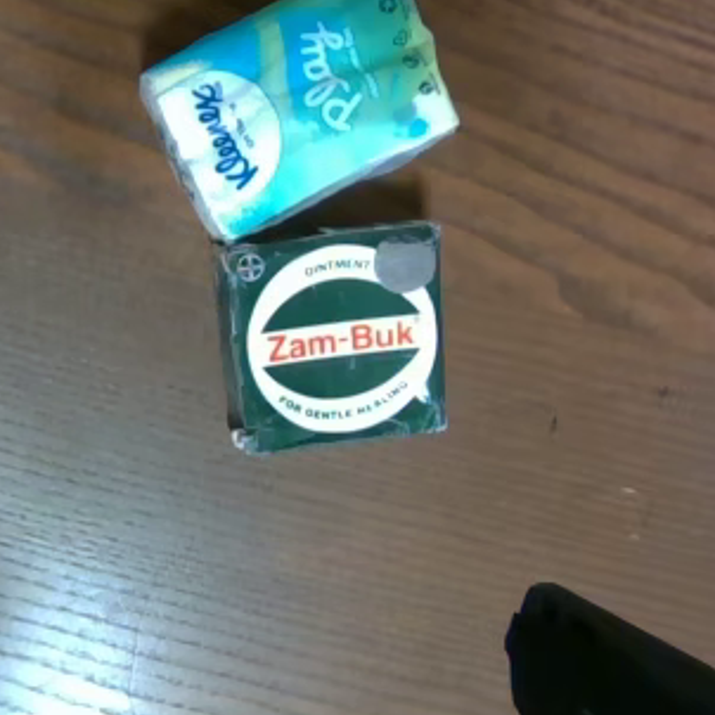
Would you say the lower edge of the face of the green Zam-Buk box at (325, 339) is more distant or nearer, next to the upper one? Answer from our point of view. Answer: More distant
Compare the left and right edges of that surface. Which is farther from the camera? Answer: The right edge
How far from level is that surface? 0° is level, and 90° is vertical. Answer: 2°
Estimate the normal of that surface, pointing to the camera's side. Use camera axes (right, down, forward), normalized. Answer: x=0.30, y=0.17, z=-0.94
